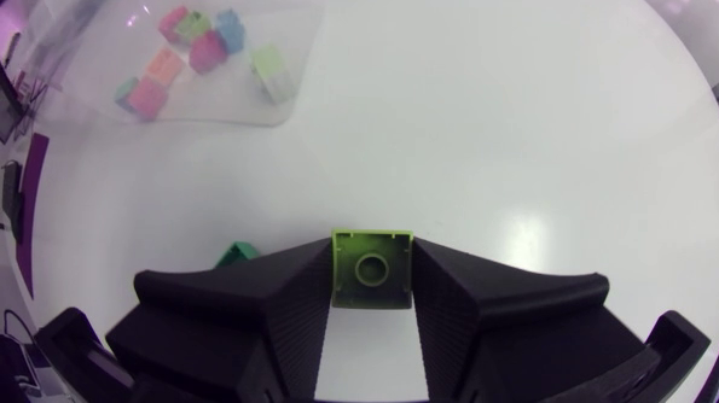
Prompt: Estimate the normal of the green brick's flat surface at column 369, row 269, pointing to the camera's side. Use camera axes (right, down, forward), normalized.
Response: x=-0.07, y=0.05, z=-1.00

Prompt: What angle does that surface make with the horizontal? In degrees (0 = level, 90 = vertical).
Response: 14 deg

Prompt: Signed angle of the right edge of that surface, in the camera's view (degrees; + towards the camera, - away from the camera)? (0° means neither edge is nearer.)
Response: 2

